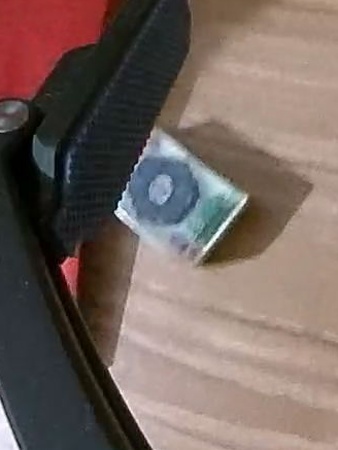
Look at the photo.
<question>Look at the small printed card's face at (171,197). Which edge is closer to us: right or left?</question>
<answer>right</answer>
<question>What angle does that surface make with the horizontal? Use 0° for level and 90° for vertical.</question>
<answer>3°</answer>
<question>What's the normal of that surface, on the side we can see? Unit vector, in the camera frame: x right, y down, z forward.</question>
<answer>[-0.41, -0.11, -0.90]</answer>
